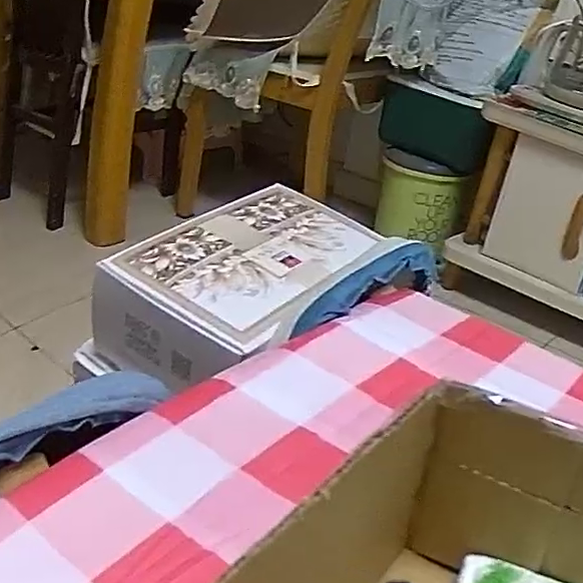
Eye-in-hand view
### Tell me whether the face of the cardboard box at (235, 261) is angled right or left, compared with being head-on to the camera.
right

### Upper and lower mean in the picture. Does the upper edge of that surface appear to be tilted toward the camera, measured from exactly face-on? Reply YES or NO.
NO

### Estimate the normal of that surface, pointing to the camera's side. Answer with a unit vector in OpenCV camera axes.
(0.18, -0.84, -0.52)

